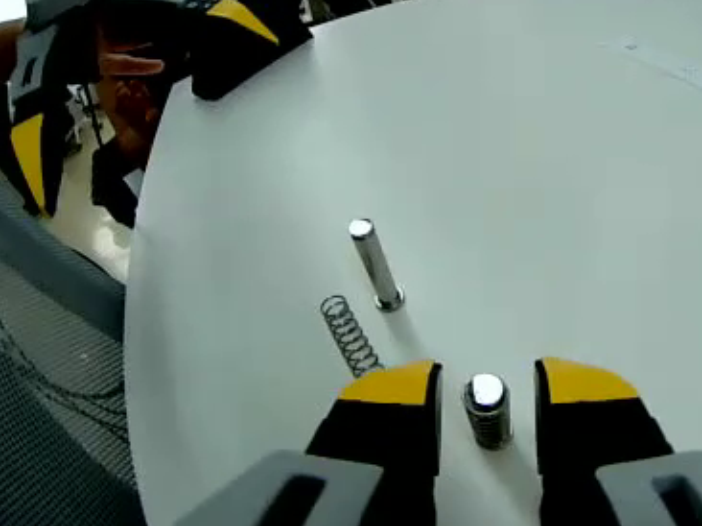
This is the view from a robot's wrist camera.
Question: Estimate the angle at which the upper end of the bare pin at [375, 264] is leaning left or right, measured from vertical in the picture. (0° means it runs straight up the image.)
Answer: Left by 22°.

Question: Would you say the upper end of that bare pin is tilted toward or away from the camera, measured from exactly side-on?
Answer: Toward.

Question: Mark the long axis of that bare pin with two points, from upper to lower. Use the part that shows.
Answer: [358, 218] and [394, 310]

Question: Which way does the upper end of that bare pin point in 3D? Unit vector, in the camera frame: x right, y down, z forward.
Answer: [-0.29, -0.64, -0.71]

